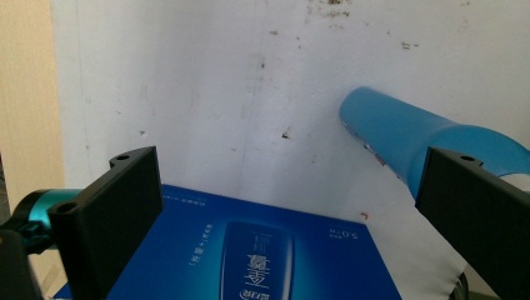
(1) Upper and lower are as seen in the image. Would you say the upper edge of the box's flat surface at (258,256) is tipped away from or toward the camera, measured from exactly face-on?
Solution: Away
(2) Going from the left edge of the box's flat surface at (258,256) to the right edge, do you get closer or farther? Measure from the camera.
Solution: Farther
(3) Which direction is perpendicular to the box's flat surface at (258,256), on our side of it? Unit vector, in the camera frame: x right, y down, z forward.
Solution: (0.20, -0.92, -0.33)
